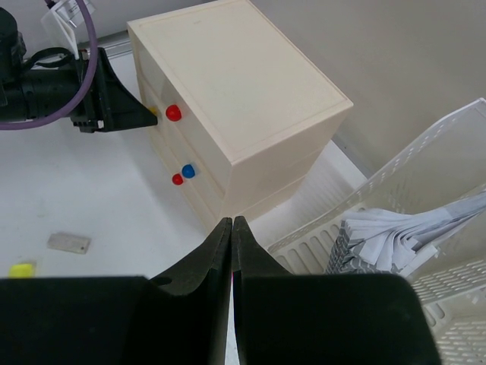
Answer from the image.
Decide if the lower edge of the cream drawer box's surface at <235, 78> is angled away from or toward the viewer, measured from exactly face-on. toward
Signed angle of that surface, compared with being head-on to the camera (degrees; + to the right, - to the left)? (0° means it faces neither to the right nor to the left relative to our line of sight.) 11
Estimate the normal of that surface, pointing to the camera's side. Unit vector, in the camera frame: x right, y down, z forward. x=0.15, y=-0.48, z=-0.86
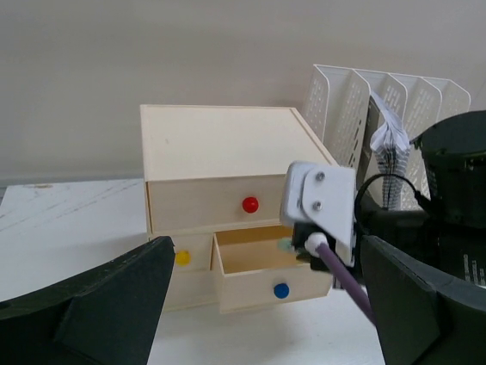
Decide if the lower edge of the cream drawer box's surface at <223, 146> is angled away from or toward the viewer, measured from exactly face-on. toward
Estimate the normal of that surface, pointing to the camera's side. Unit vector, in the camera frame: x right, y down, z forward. x=0.11, y=-0.79, z=-0.60
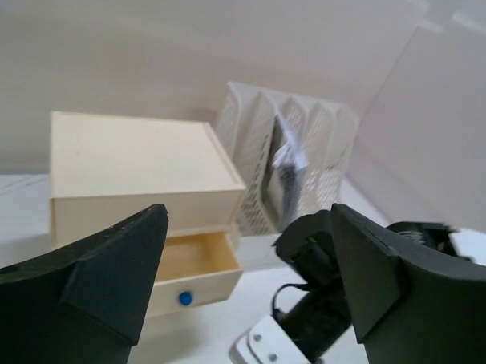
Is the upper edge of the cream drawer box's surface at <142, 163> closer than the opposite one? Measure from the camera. no
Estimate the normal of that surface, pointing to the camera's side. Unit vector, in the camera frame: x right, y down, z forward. x=0.31, y=-0.75, z=-0.59
